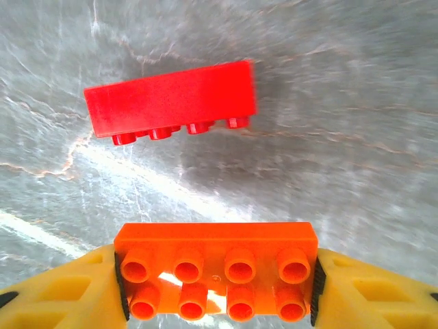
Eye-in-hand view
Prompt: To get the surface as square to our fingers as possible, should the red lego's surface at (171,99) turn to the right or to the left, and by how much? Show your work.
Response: Normal (right, down, forward): [-0.10, 0.27, -0.96]
Fingers: [0.01, -0.44, 0.90]
Result: Turn it right by 5°

